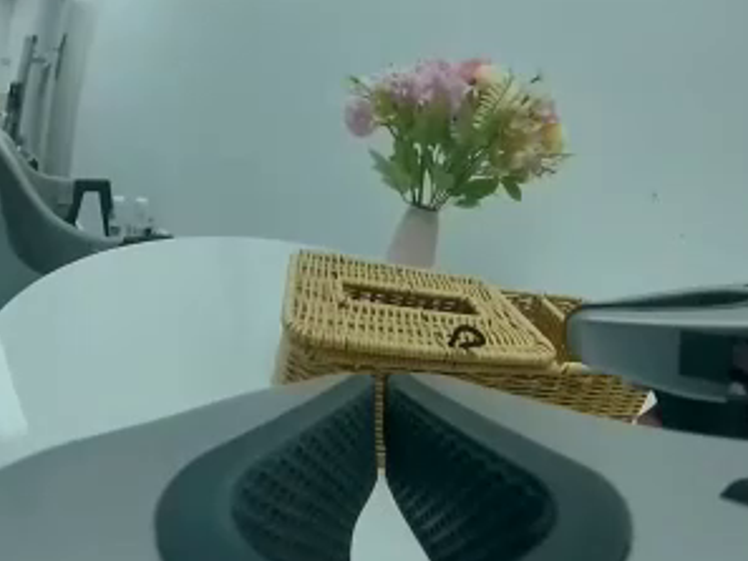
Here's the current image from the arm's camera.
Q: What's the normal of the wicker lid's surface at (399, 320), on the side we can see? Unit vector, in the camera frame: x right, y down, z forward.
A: x=0.24, y=-0.89, z=-0.39
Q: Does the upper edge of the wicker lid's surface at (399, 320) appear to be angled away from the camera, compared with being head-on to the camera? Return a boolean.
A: true
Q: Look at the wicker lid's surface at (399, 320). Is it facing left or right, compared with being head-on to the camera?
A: right
